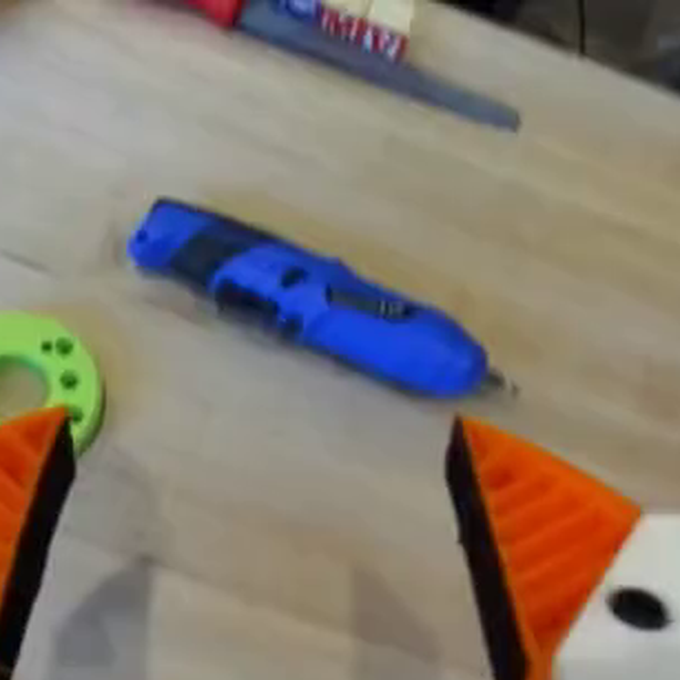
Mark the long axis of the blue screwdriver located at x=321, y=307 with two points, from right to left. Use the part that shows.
x=511, y=391 and x=136, y=225
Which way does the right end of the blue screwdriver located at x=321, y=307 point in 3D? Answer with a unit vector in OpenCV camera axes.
[0.91, 0.41, 0.02]
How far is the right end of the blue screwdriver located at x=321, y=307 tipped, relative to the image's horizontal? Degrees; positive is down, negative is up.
24
